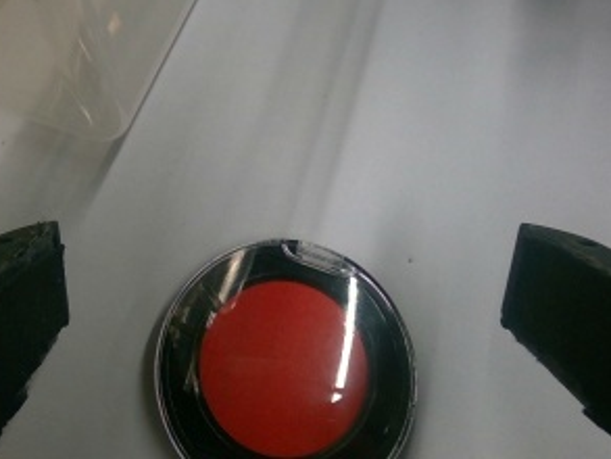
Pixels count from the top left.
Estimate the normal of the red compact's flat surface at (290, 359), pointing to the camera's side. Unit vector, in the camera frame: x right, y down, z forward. x=0.16, y=-0.33, z=-0.93
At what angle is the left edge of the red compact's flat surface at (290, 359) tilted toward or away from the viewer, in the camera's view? 7 degrees toward the viewer
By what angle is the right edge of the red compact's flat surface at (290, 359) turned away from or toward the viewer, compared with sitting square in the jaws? 2 degrees away from the viewer
